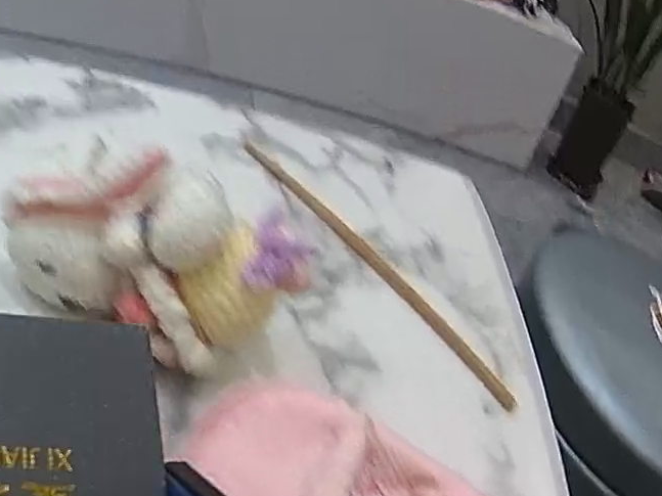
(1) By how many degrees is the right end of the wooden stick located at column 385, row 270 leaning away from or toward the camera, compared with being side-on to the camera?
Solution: 19 deg toward
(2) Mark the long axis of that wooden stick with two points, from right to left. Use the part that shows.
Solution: column 515, row 407 and column 244, row 141
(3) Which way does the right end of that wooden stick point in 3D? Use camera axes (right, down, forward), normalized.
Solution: [0.68, 0.63, -0.37]
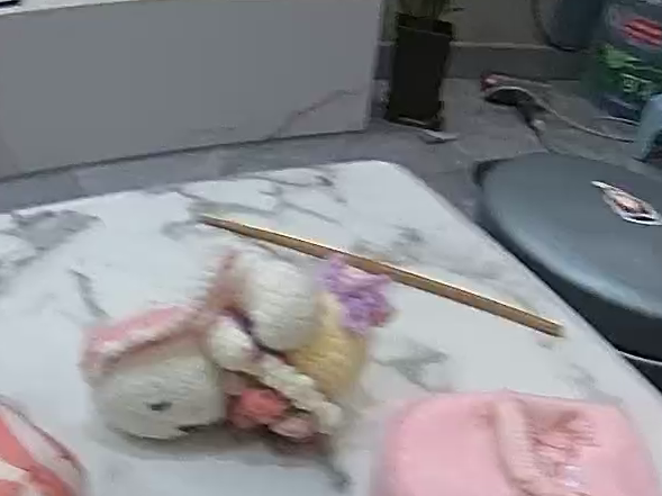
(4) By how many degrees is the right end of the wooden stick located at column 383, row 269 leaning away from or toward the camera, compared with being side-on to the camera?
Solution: 9 deg toward
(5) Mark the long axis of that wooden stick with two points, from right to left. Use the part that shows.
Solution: column 564, row 331 and column 199, row 215
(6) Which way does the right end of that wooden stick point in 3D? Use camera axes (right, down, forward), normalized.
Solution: [0.94, 0.27, -0.21]
